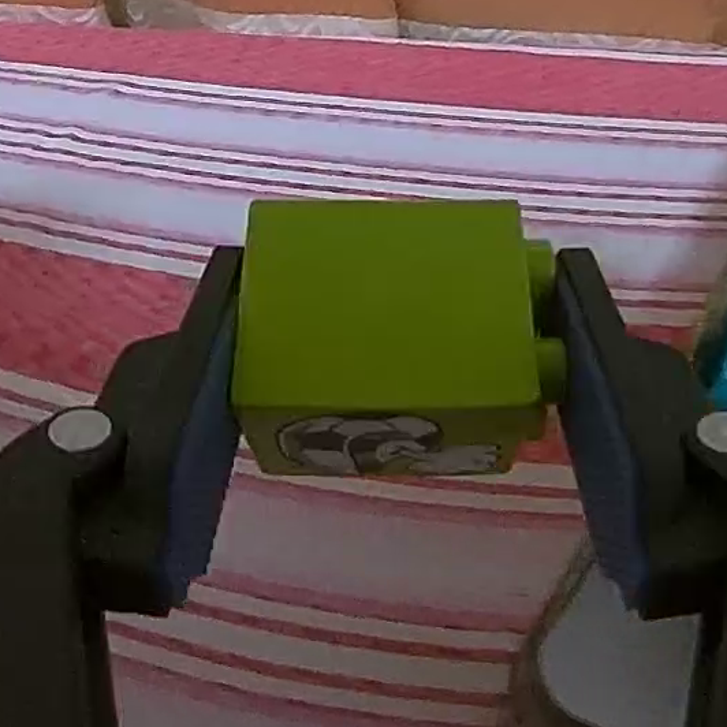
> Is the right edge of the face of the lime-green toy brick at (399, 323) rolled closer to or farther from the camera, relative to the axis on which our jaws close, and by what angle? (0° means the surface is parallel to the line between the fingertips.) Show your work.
Normal (right, down, forward): x=-0.03, y=-0.34, z=-0.94
Line between the fingertips: x=1.00, y=0.01, z=-0.03
Result: 0 deg.
